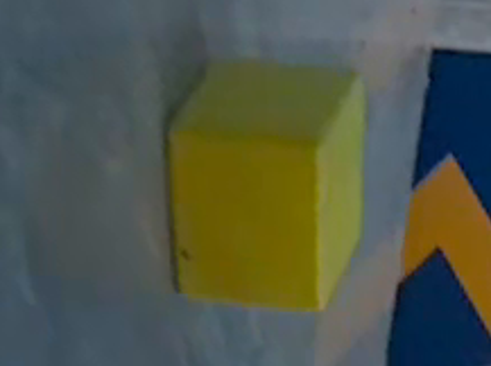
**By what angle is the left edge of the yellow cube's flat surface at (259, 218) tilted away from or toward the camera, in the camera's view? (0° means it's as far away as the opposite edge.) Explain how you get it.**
Normal (right, down, forward): (-0.28, 0.36, -0.89)
Result: 17 deg away

